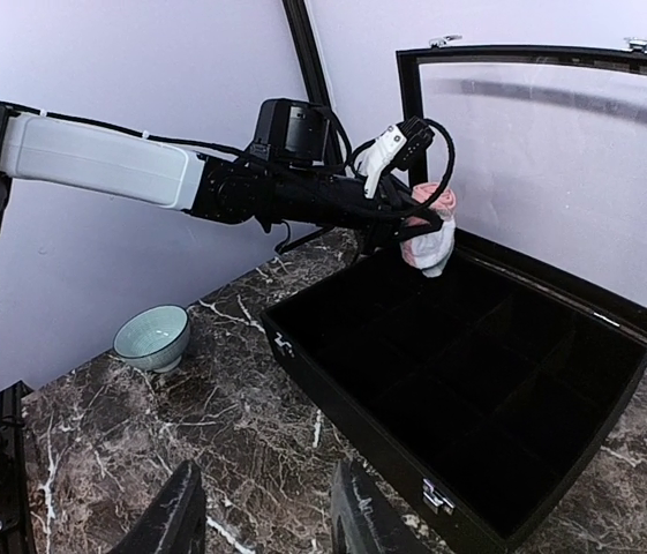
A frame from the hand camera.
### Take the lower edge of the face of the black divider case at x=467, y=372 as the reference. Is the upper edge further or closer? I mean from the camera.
further

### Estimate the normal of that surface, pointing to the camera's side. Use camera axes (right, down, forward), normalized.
[-0.19, -0.83, -0.53]

